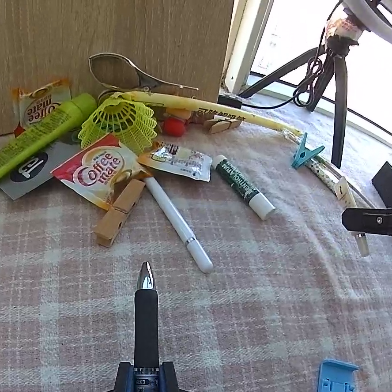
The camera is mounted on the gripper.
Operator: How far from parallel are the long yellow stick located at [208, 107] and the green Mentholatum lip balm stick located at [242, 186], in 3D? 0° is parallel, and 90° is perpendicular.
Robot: 75 deg.
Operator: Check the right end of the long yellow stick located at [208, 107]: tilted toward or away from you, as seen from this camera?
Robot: Away from me.
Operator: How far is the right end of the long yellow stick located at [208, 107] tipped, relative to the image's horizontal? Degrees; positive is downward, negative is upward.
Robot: 12
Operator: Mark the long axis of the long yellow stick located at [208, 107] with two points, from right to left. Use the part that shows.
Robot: [301, 135] and [112, 95]
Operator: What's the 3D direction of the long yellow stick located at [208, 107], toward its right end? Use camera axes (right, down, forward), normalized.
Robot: [0.84, -0.01, 0.54]
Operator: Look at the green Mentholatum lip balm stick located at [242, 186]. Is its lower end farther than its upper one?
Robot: No.
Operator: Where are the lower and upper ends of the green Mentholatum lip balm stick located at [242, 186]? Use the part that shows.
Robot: [269, 215] and [213, 158]
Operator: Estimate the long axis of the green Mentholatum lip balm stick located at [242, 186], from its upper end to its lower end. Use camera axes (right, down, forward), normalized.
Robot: [0.60, 0.66, -0.45]
